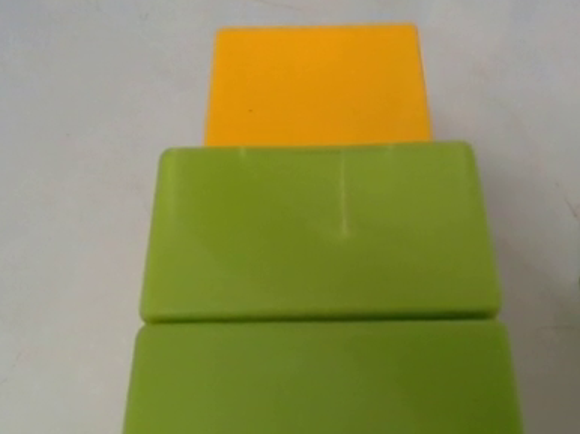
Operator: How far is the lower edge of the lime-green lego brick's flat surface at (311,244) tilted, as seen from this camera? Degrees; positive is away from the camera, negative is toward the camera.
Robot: -28
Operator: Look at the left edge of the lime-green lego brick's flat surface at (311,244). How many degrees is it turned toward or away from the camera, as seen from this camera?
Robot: Away from the camera by 3 degrees.
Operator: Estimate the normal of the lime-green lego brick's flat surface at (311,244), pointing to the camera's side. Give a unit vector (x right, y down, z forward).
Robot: [-0.07, -0.50, -0.86]
